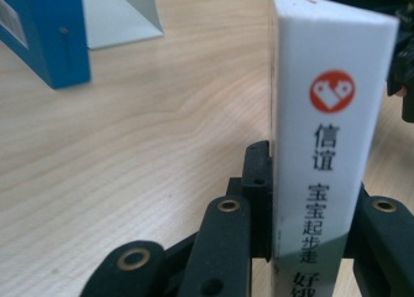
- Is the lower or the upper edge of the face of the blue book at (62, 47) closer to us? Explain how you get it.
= Normal (right, down, forward): [0.62, 0.70, -0.35]
Result: upper
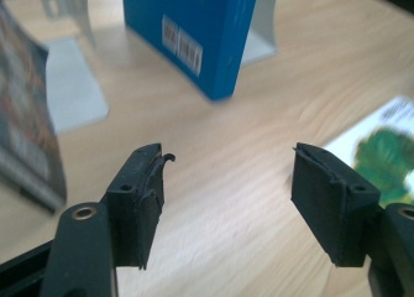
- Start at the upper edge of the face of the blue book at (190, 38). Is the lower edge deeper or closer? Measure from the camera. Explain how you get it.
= Normal (right, down, forward): [-0.76, 0.48, -0.44]
Result: deeper
